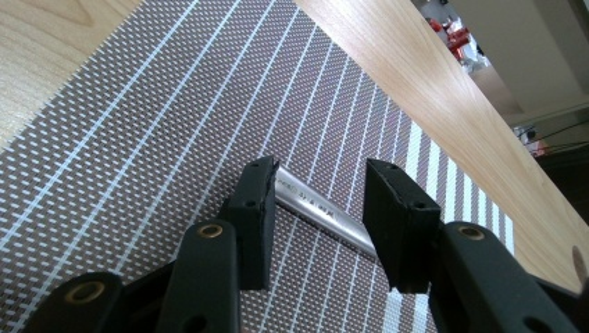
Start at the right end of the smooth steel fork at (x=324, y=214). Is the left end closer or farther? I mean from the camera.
Closer

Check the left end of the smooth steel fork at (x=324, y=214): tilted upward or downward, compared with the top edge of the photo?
Up

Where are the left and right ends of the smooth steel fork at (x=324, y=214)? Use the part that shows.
(x=270, y=178) and (x=381, y=252)

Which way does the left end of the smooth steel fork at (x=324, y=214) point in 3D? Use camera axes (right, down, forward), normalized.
(-0.76, -0.54, -0.37)

